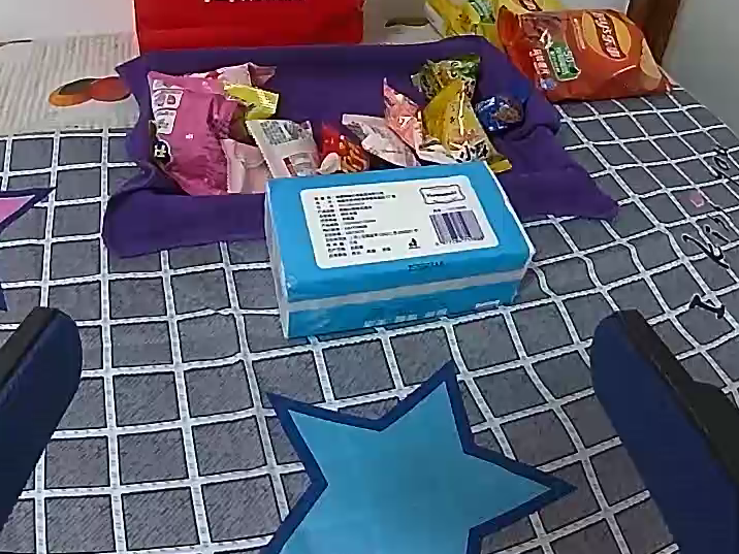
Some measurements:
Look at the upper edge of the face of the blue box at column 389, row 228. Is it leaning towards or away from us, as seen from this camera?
Away.
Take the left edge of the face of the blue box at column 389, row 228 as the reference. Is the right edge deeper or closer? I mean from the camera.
Deeper.
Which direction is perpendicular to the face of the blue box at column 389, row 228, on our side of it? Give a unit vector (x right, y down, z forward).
(0.12, -0.60, -0.79)
